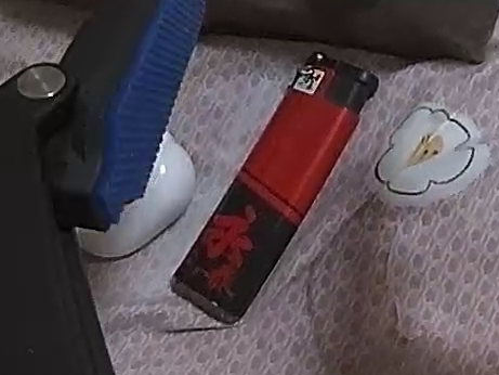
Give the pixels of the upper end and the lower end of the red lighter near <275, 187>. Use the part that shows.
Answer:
<349, 61> and <198, 308>
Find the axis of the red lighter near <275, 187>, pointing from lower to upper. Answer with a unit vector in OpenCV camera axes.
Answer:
[0.51, -0.86, 0.04]
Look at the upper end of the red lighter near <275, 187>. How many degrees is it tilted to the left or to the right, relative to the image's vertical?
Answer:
to the right by 31°
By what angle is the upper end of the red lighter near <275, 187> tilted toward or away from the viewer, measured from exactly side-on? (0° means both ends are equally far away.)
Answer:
away from the viewer by 4°
